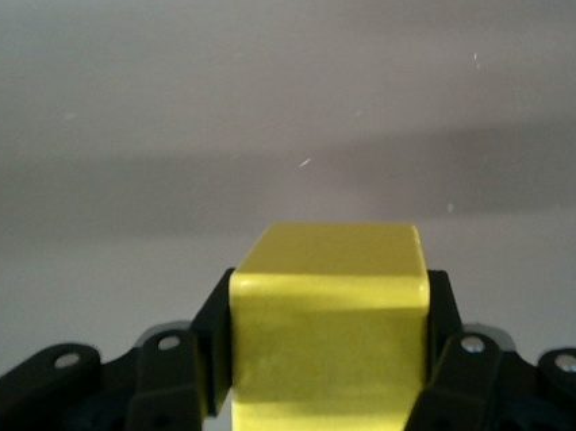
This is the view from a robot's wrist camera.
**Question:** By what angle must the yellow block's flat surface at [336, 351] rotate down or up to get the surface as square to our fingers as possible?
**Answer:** 0 deg

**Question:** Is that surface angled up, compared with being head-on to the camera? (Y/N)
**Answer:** N

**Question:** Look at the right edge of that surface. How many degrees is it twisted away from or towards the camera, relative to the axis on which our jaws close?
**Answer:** 1 deg towards

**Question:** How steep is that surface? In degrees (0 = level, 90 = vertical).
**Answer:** 13 deg

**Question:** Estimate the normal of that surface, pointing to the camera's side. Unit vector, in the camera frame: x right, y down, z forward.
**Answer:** (-0.16, 0.31, -0.94)

